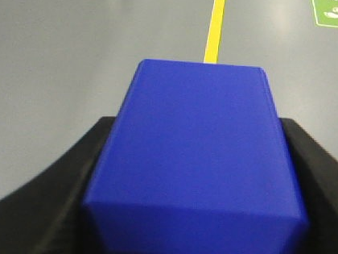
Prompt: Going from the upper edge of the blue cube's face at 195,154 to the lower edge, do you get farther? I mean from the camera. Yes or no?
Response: no

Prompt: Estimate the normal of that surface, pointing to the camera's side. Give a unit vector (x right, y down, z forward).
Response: [0.01, -0.78, -0.63]

